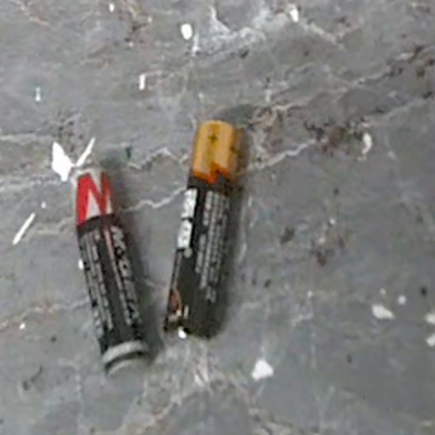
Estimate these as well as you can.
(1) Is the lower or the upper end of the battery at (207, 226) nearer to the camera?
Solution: Lower.
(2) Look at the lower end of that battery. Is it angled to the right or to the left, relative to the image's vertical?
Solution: Left.
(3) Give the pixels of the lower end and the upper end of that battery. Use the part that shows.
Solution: (190, 336) and (223, 121)
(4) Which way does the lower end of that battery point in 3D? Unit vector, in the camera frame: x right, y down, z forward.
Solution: (-0.15, 0.96, -0.25)
